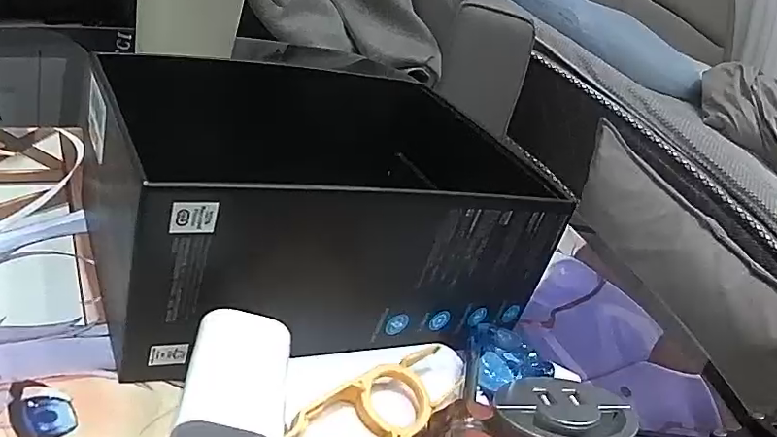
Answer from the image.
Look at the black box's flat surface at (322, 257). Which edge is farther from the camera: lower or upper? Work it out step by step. Normal (right, down, forward): x=0.49, y=0.54, z=-0.68
Result: lower
